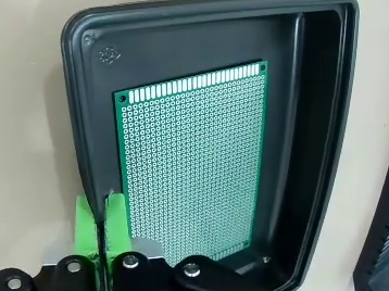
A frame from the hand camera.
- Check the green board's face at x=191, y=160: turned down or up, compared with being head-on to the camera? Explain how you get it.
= Normal (right, down, forward): (0.52, 0.41, -0.75)
Result: down
